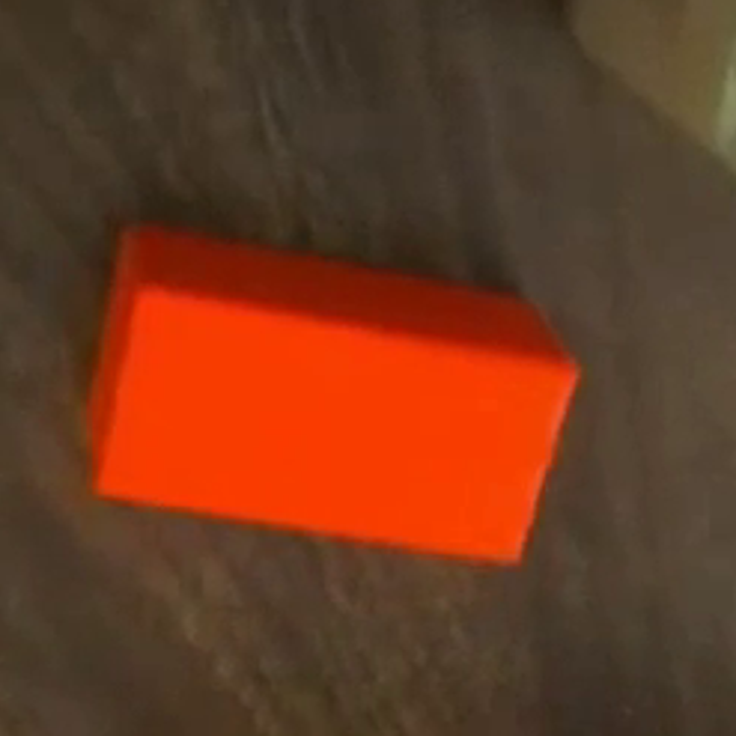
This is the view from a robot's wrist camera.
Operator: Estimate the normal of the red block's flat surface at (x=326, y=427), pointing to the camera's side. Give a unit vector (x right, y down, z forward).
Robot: [0.16, 0.31, -0.94]
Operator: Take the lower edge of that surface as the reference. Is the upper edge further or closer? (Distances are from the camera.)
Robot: closer
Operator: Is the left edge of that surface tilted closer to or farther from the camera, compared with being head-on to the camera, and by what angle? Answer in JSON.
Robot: {"direction": "closer", "degrees": 9}
